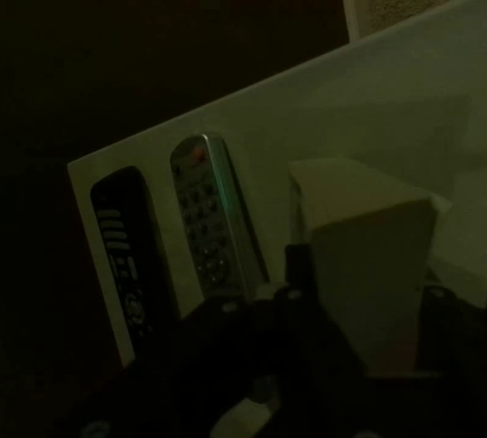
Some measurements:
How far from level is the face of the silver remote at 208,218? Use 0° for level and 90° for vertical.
8°.
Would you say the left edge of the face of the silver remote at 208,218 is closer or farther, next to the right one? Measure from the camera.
Farther.
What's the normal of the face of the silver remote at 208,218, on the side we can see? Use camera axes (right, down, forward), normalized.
[-0.70, 0.12, -0.71]
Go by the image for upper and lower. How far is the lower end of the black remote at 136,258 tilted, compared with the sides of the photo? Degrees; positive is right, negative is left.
14
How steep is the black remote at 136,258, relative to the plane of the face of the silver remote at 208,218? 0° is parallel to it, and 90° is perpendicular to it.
7°.
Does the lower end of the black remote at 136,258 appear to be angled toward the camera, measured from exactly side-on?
No.
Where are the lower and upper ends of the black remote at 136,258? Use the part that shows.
158,348 and 114,169
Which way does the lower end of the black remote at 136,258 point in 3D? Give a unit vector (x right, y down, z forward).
[0.20, 0.97, 0.14]
